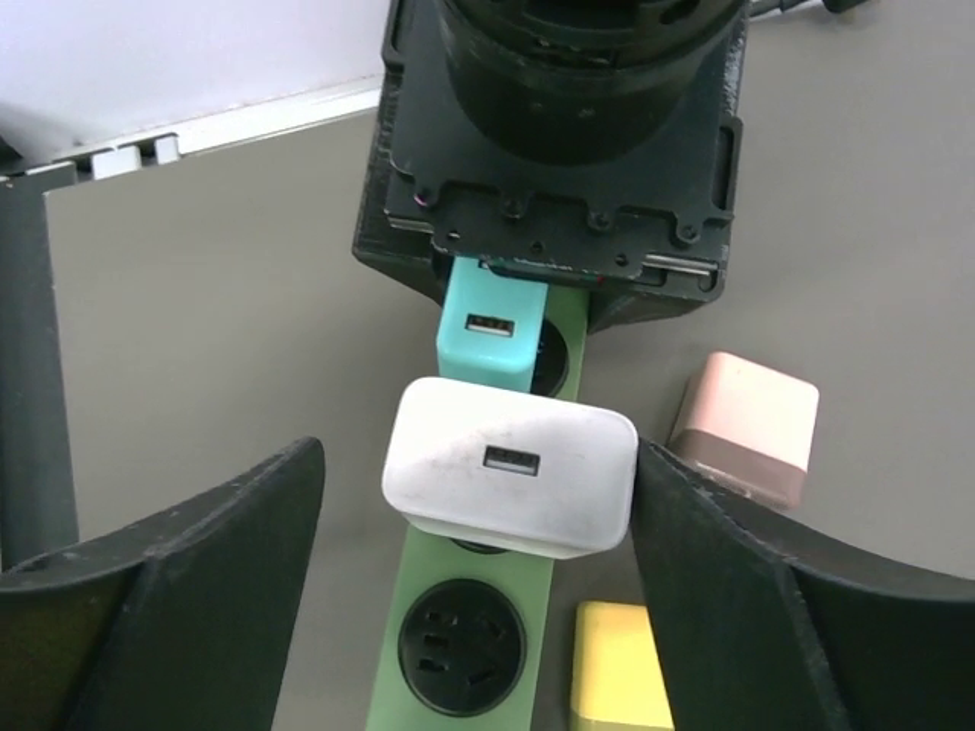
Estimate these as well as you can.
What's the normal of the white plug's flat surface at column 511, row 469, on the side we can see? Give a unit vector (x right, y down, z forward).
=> (0.00, -0.36, -0.93)
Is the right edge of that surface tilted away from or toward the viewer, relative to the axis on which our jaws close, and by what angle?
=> 1° toward
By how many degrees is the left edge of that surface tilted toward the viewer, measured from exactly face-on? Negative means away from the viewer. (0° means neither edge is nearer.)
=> 2
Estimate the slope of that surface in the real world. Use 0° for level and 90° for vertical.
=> 2°
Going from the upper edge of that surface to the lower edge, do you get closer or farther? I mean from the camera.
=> closer
